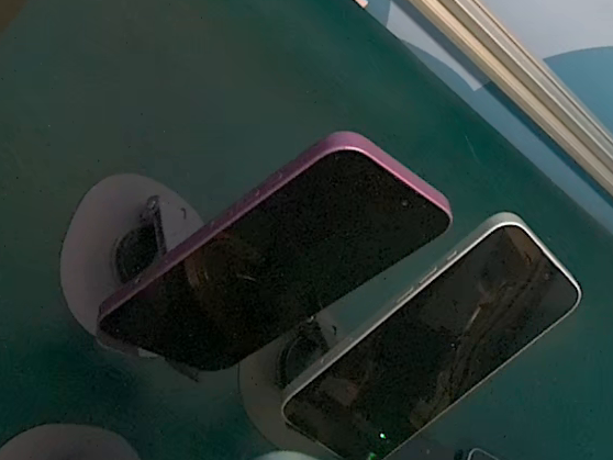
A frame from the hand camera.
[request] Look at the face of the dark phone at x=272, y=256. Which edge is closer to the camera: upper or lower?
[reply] Upper.
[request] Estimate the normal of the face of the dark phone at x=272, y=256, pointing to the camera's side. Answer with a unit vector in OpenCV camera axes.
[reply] (0.03, 0.79, -0.62)
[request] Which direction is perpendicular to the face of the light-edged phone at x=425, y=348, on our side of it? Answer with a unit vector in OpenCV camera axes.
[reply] (0.11, 0.60, -0.79)
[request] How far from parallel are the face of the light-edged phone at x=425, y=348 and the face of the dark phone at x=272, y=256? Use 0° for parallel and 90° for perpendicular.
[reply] 15 deg.
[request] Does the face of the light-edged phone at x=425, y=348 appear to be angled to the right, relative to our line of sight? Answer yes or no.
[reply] Yes.
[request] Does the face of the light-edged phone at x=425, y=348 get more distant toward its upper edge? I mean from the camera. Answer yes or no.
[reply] No.
